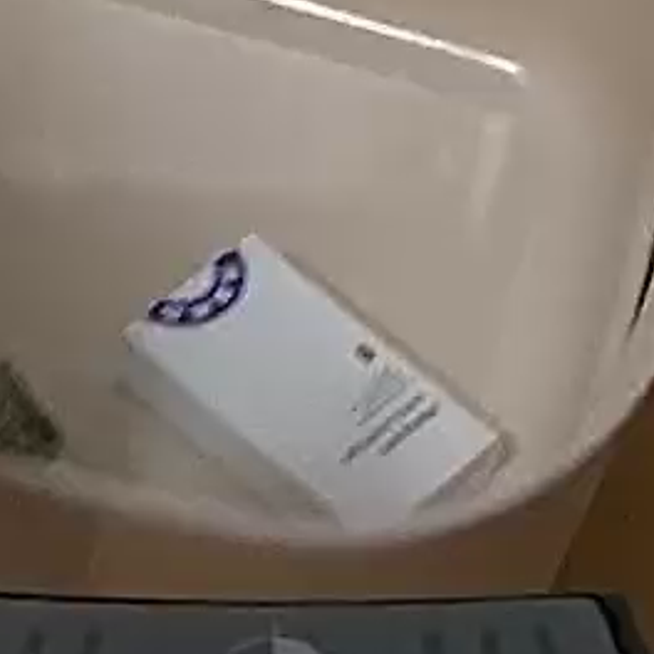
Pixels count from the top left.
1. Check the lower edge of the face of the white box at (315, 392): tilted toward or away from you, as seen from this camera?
toward me
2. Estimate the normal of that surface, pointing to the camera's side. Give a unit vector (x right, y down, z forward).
(0.02, -0.49, -0.87)
